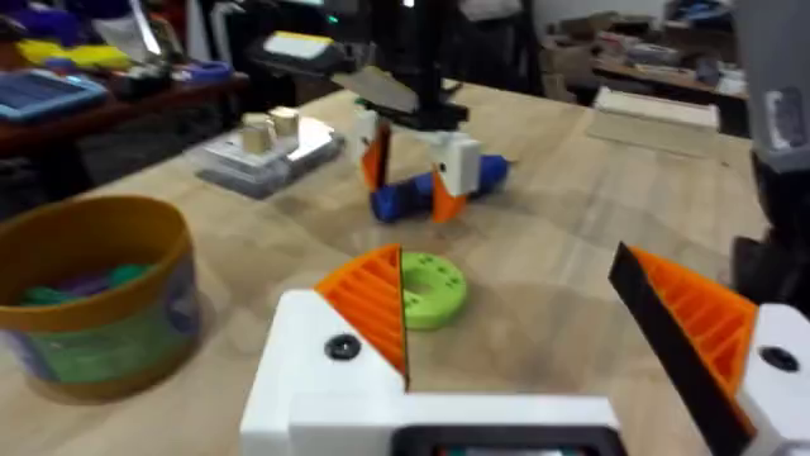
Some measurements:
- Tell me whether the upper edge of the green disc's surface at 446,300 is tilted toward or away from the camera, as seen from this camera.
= away
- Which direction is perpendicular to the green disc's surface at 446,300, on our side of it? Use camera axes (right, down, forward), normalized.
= [0.05, -0.62, -0.78]
